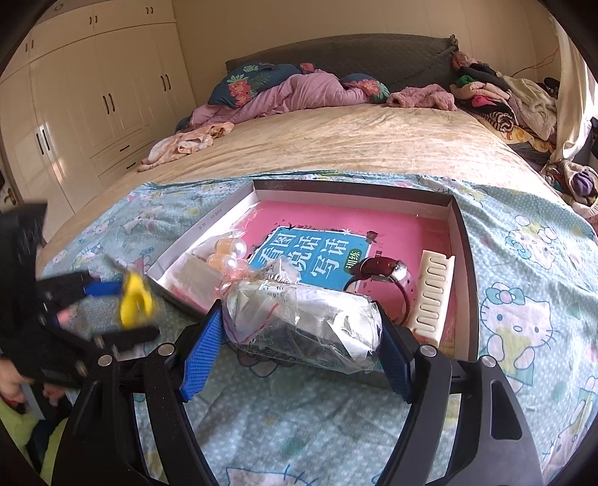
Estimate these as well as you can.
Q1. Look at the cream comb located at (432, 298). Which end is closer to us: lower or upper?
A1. the lower end

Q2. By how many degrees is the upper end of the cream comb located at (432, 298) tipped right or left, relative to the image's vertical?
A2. 11° right

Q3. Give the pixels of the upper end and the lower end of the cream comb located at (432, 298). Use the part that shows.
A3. (439, 251) and (421, 344)

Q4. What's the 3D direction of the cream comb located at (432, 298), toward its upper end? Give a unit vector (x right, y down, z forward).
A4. (0.44, -0.75, 0.49)

